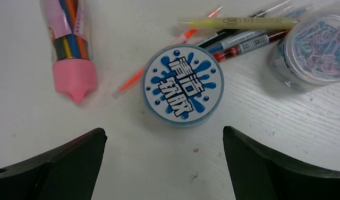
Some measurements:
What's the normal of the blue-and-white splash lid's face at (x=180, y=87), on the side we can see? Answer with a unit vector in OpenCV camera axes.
[-0.14, -0.16, -0.98]
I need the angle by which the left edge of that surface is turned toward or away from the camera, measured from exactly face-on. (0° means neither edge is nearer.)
5 degrees away
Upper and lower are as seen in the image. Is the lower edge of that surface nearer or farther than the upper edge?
Nearer
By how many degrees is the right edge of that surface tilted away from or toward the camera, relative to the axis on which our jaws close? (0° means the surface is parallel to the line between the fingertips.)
7 degrees toward
